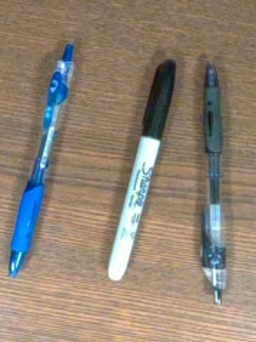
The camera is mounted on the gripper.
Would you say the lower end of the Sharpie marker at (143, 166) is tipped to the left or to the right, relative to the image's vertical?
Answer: To the left.
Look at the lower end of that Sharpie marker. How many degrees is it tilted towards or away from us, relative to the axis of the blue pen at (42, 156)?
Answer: 1 degree towards us.
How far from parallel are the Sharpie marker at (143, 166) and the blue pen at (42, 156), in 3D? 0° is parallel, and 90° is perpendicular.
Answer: 2 degrees.
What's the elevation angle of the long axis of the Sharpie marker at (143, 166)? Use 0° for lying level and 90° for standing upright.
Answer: 0 degrees.
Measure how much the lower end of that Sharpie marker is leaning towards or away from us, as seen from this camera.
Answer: 1 degree away from us.
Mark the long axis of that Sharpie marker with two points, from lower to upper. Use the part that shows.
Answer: (114, 280) and (170, 60)
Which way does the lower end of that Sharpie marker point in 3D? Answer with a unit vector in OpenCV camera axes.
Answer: [-0.25, 0.97, 0.03]
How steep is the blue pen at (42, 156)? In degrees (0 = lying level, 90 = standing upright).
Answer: 2 degrees.
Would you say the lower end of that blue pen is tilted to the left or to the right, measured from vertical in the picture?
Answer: To the left.
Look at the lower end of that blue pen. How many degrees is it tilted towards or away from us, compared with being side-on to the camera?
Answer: 3 degrees away from us.
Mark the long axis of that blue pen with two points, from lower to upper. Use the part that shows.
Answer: (13, 277) and (70, 44)
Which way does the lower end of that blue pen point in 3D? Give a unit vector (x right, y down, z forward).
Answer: [-0.22, 0.97, 0.04]
